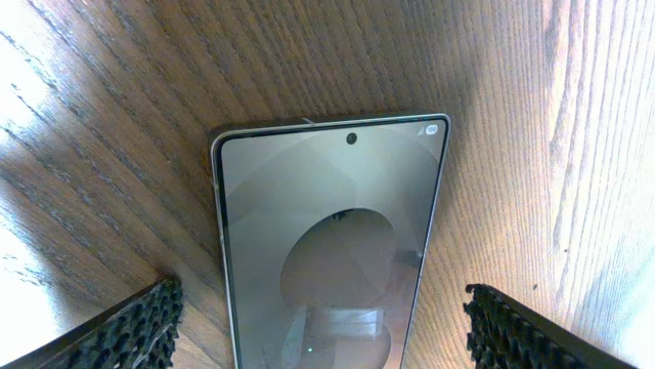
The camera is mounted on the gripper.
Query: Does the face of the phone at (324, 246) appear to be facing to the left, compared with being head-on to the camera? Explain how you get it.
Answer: Normal (right, down, forward): x=0.44, y=0.41, z=-0.80
Result: No
